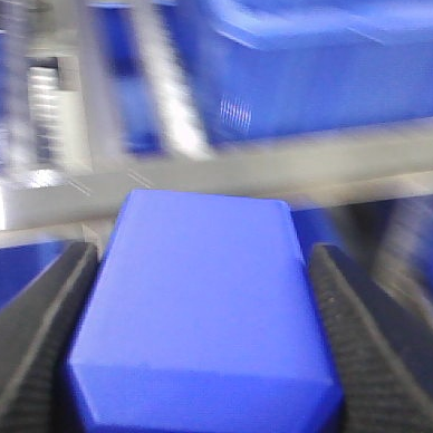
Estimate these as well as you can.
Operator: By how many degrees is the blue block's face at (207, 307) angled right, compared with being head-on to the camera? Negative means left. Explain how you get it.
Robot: Normal (right, down, forward): x=0.07, y=-0.88, z=-0.47
Result: 6
